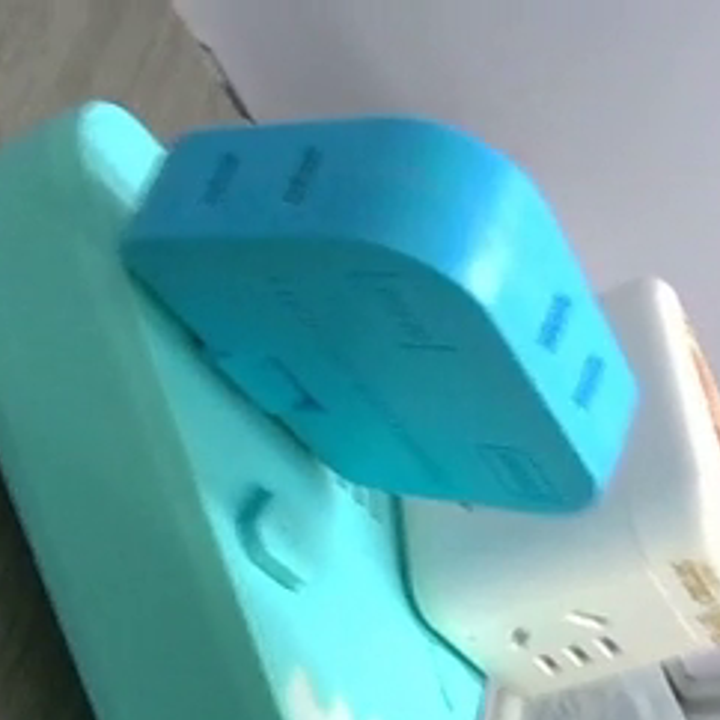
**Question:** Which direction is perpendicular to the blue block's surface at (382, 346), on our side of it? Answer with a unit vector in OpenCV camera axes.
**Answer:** x=-0.37, y=0.81, z=-0.45

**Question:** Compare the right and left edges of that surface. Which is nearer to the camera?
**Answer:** the right edge

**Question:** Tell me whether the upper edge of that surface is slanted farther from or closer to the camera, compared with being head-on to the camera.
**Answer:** closer to the camera

